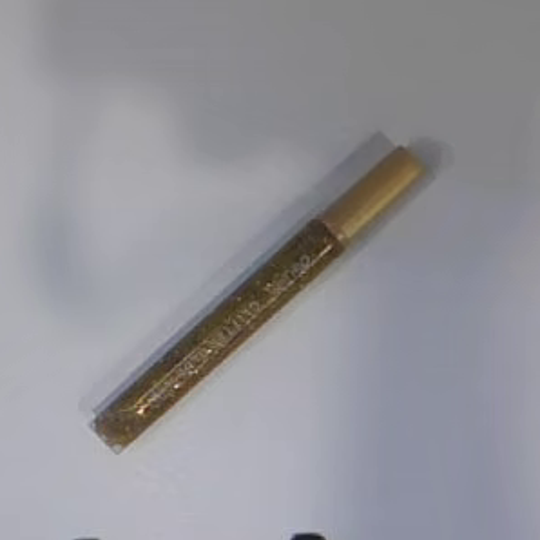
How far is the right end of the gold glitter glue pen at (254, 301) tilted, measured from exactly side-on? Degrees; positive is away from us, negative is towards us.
-5
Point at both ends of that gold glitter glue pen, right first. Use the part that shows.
(415, 156) and (103, 439)
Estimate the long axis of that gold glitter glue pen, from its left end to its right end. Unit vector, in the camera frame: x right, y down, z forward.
x=0.74, y=-0.67, z=-0.04
